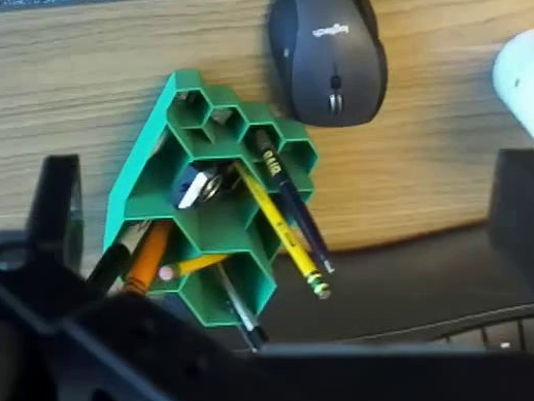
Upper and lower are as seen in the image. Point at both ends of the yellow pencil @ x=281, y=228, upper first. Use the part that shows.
x=238, y=161 and x=326, y=298
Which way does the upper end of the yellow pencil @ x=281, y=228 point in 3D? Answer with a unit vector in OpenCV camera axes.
x=-0.42, y=-0.65, z=0.64
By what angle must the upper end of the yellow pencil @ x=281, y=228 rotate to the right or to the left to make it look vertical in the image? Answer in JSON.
{"turn": "right", "degrees": 33}
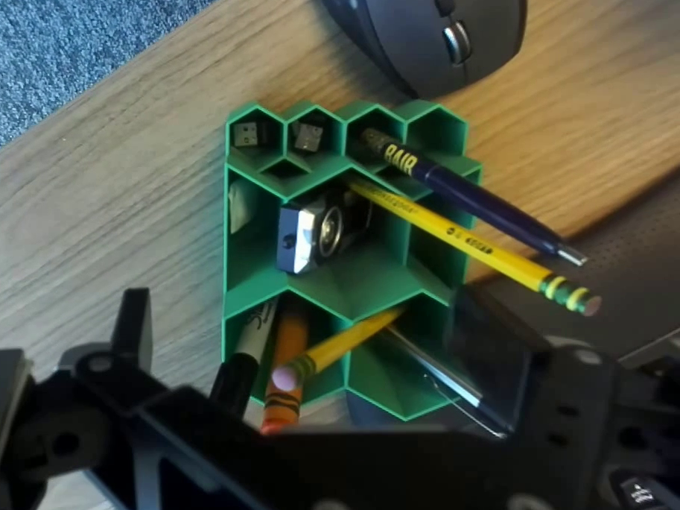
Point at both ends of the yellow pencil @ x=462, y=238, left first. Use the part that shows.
x=348, y=178 and x=598, y=309
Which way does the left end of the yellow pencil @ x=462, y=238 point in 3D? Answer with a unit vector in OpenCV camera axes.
x=-0.55, y=-0.42, z=0.72
